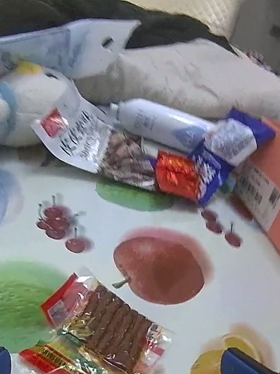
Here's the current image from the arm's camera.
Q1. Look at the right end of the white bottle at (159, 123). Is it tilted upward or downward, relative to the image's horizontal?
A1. Down.

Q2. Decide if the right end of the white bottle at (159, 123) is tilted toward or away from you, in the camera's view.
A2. Toward.

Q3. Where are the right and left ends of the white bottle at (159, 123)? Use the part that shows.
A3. (208, 141) and (109, 108)

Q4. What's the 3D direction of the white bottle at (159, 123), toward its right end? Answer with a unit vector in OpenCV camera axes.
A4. [0.92, 0.35, -0.17]

